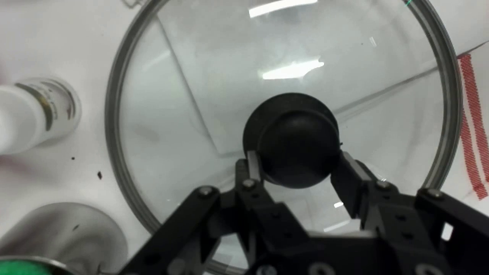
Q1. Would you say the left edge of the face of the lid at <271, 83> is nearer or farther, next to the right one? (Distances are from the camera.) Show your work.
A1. Normal (right, down, forward): (0.15, 0.24, -0.96)
Result: Nearer

